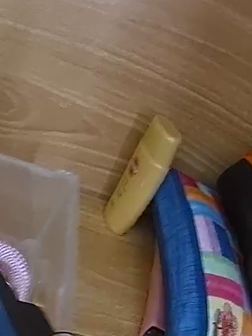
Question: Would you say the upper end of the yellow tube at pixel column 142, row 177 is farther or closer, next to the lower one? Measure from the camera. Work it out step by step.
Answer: Ends: upper column 169, row 120; lower column 111, row 232
Axis, lower to upper (right, down, forward): x=0.43, y=-0.80, z=-0.42
Result: Closer

